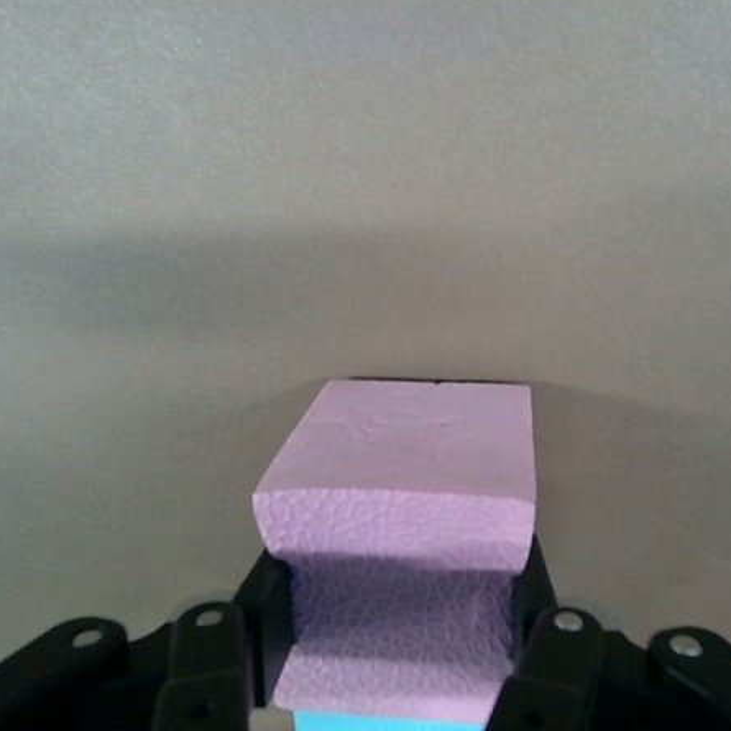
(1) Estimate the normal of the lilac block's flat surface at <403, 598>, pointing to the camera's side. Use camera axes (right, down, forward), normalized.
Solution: x=-0.20, y=0.31, z=-0.93
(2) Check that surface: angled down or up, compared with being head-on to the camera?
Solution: Down
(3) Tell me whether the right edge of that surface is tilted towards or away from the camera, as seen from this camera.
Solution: Towards
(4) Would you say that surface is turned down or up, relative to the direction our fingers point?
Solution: Down
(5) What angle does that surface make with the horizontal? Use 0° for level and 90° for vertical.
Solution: 2°
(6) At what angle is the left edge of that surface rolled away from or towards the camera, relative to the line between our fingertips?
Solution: Away by 5°
